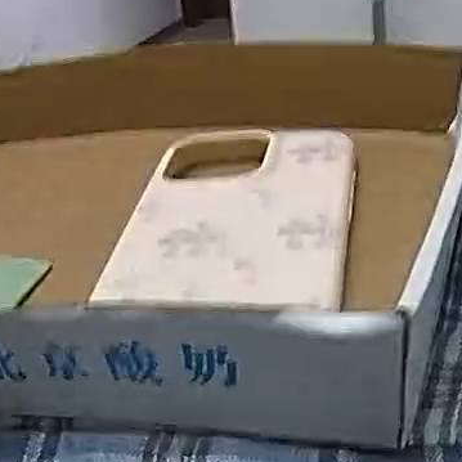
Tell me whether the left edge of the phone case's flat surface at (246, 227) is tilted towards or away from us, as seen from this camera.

Away from us.

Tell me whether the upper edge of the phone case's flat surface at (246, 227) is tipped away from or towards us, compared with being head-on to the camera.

Away from us.

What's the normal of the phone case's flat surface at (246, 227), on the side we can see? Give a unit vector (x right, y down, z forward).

[-0.14, -0.85, -0.50]

